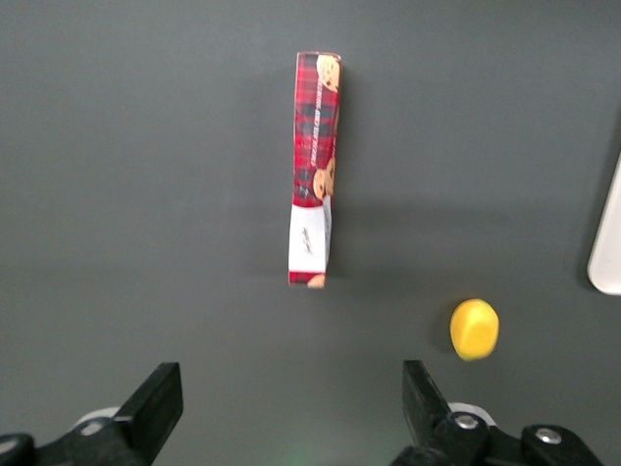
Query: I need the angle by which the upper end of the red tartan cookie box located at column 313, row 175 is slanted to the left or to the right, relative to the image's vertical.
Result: 3 degrees to the right
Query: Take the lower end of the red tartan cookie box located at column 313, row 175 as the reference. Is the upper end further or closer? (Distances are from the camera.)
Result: closer
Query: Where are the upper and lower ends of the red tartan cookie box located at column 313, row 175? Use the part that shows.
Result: column 319, row 52 and column 307, row 286
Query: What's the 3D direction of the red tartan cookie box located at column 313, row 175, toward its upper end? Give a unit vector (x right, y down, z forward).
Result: (0.05, -0.95, -0.30)
